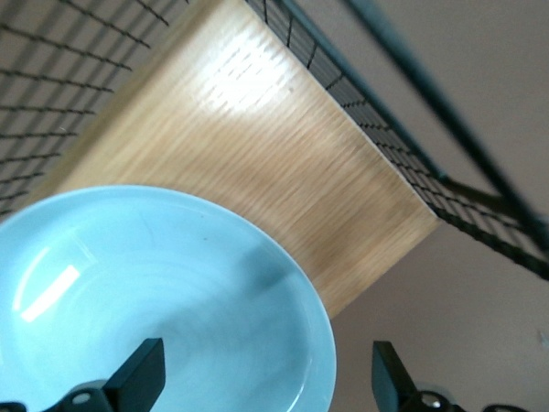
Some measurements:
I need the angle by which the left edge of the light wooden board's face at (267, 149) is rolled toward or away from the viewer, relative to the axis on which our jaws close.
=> toward the viewer by 2 degrees
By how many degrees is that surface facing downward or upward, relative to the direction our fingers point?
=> downward by 10 degrees
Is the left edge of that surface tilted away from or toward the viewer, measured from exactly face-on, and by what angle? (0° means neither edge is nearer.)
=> away from the viewer by 2 degrees
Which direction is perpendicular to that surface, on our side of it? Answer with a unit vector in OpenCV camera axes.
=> (-0.01, 0.24, -0.97)
